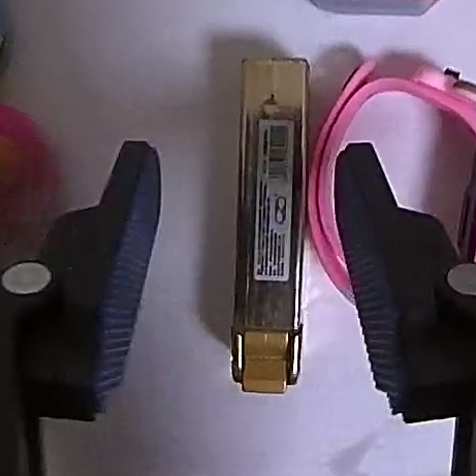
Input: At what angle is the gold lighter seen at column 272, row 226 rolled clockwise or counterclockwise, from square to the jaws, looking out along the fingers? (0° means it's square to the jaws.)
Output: Clockwise by 2°.
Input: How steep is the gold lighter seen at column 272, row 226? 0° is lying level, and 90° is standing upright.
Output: 1°.
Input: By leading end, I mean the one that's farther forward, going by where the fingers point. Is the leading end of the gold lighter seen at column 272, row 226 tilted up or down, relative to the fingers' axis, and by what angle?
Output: Up by 61°.
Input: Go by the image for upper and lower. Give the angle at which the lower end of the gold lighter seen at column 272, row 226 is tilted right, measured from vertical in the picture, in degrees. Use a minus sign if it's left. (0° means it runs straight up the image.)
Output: -2
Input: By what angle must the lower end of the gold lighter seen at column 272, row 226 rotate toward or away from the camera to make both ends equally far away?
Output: Turn it toward the camera by 7°.
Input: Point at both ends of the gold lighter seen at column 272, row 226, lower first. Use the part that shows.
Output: column 265, row 393 and column 277, row 59
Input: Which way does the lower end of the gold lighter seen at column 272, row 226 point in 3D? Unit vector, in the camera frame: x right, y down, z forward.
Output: x=-0.03, y=0.99, z=0.14
